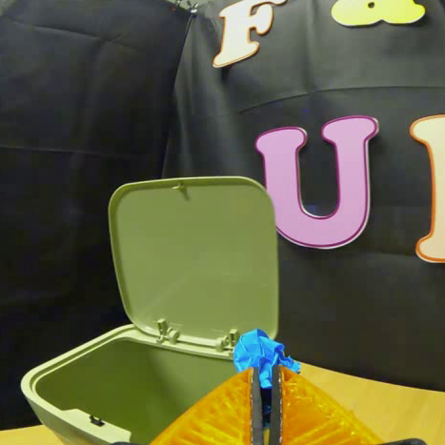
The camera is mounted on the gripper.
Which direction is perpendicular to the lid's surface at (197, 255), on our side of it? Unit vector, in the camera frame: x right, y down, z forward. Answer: (-0.34, 0.13, -0.93)
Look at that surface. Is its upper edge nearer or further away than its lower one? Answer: nearer
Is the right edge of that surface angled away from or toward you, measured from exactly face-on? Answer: toward
